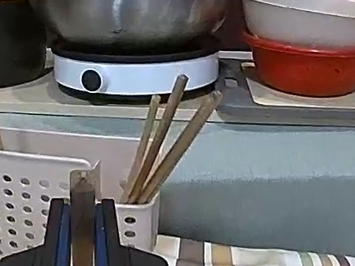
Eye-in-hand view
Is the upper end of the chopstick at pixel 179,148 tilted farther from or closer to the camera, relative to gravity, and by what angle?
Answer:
closer by 25 deg
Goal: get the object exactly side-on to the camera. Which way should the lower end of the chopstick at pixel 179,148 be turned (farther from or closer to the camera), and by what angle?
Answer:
turn it closer to the camera by 40 deg
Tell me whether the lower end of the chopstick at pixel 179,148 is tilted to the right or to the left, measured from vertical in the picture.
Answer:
left
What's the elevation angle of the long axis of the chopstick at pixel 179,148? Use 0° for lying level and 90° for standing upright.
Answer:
56 deg
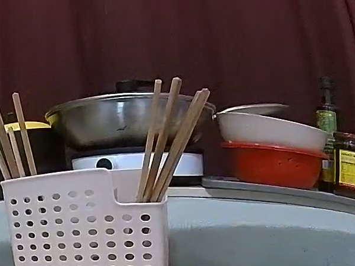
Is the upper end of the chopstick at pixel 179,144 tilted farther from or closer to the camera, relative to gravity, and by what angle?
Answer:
closer by 26 deg
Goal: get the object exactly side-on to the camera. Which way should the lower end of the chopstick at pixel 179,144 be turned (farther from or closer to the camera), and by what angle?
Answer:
turn it closer to the camera by 18 deg
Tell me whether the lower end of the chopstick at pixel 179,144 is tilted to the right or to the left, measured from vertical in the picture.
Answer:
left
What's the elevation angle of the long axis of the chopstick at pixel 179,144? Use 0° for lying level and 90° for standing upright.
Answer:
55 deg
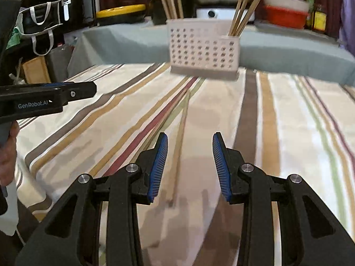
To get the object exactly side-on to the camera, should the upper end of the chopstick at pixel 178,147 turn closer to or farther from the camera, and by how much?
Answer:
turn it closer to the camera by 50 deg
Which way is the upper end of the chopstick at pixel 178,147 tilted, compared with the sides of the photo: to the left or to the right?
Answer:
right
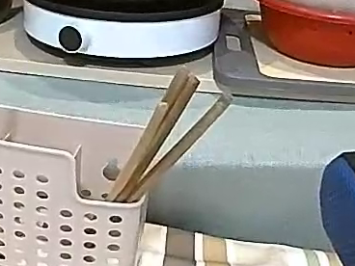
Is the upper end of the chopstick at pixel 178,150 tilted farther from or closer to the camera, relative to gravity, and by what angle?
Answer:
closer by 22 deg
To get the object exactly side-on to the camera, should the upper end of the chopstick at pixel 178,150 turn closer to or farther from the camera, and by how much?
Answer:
turn it farther from the camera by 41 deg
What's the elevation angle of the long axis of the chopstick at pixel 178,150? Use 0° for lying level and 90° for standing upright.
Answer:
55 deg
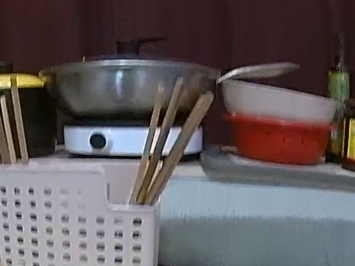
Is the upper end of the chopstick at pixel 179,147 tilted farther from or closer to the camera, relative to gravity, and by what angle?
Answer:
closer by 26 deg
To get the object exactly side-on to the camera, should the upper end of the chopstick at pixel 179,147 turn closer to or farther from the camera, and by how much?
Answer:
turn it farther from the camera by 27 deg
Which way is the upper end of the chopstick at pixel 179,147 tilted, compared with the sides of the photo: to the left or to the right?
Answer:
right
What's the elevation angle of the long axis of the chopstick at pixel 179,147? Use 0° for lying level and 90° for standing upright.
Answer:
55 deg
